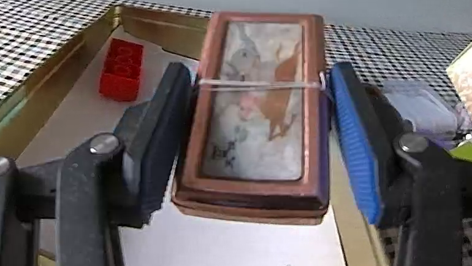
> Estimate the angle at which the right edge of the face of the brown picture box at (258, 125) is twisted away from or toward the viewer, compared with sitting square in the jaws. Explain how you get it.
Normal (right, down, forward): (-0.06, -0.46, -0.89)
Line between the fingertips: (1.00, 0.01, -0.05)
Result: Toward by 1°
